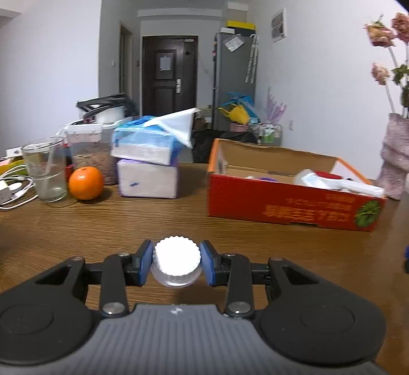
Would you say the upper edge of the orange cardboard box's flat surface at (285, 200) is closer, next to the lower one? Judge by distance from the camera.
Yes
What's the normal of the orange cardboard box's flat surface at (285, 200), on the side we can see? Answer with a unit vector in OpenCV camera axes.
x=-0.10, y=0.47, z=-0.88
